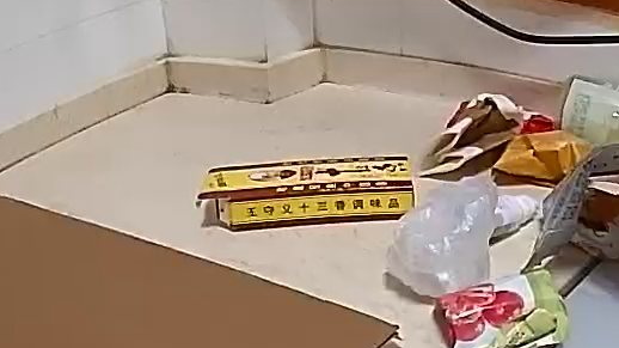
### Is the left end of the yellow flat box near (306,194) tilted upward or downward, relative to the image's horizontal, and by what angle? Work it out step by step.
Ends: left (199,203); right (413,188)
Result: Down by 4°.

